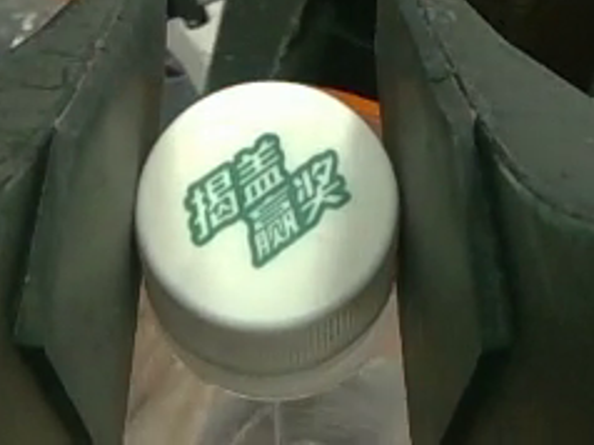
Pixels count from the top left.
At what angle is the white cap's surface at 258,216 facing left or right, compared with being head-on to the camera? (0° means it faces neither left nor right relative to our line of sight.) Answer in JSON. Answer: {"direction": "left", "degrees": 6}
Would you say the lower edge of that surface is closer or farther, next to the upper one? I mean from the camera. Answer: closer
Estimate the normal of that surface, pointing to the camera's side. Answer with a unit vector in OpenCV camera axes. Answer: x=-0.06, y=-0.33, z=-0.94
